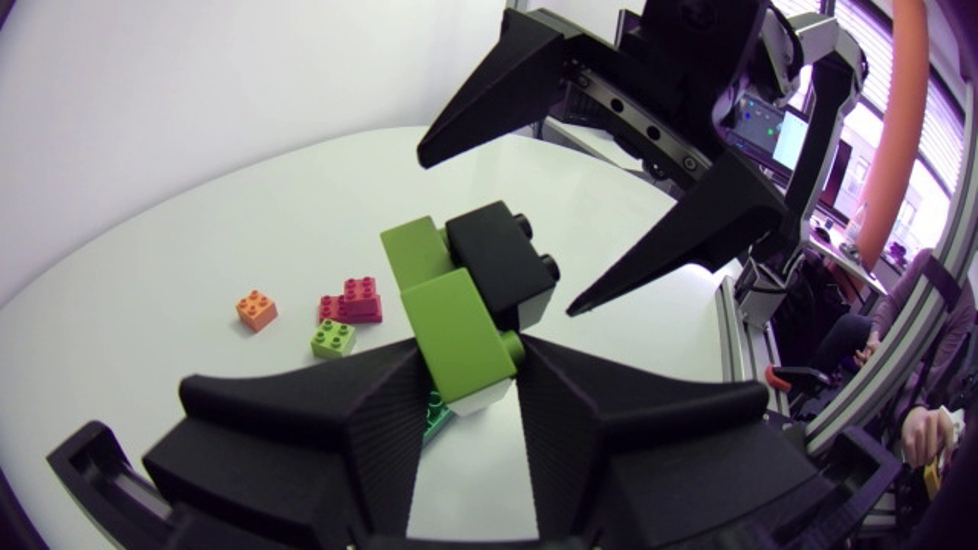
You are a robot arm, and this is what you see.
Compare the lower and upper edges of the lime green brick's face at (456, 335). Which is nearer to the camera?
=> lower
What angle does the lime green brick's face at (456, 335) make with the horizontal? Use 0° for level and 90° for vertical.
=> 32°
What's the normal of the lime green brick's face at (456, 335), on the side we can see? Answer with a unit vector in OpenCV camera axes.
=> x=-0.01, y=-0.38, z=-0.93
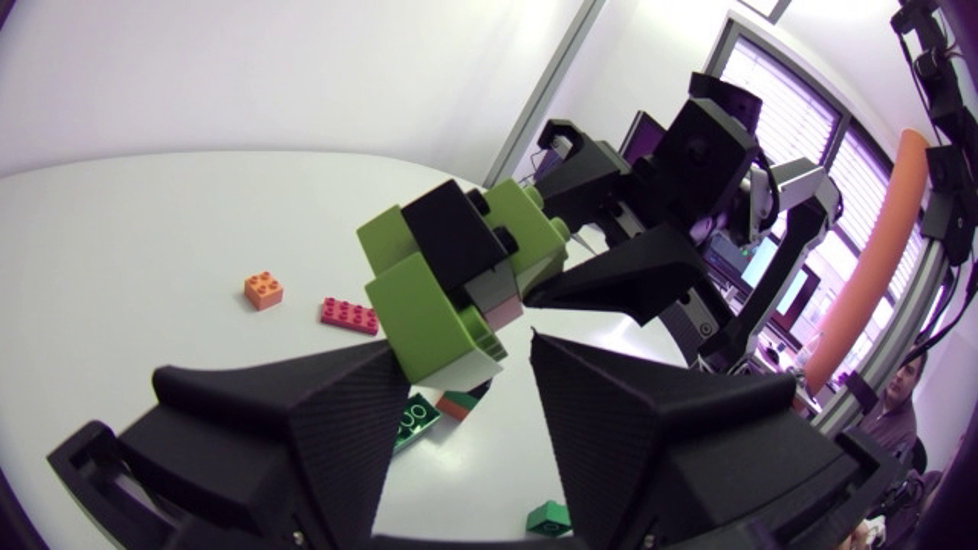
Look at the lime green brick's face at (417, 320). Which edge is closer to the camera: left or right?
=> right
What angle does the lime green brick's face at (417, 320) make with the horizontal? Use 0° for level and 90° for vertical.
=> 65°
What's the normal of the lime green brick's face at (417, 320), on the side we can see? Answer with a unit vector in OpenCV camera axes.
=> x=-0.22, y=-0.13, z=-0.97
